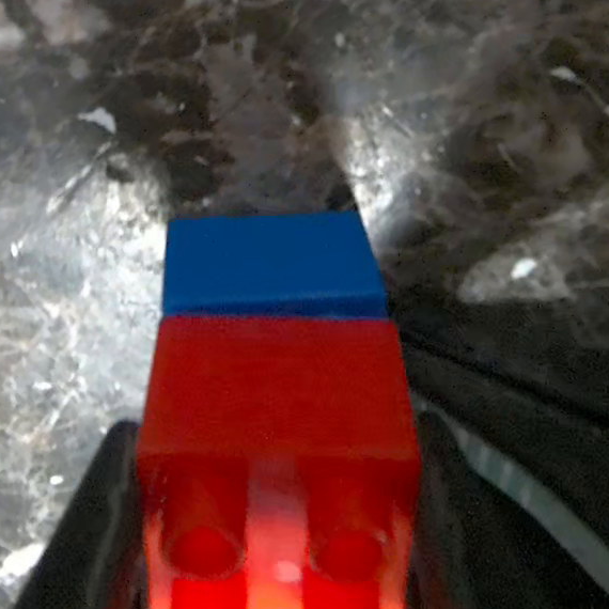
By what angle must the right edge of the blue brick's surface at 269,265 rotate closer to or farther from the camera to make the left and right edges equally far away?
Turn it farther from the camera by 2°.
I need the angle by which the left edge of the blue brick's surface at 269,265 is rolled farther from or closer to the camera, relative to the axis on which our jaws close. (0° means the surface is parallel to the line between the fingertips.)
Farther by 2°.
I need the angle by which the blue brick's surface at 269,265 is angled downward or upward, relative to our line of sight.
Up by 45°.
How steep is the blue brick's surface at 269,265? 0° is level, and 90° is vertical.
83°.
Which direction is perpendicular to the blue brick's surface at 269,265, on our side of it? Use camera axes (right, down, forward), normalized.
(0.00, -0.67, -0.74)
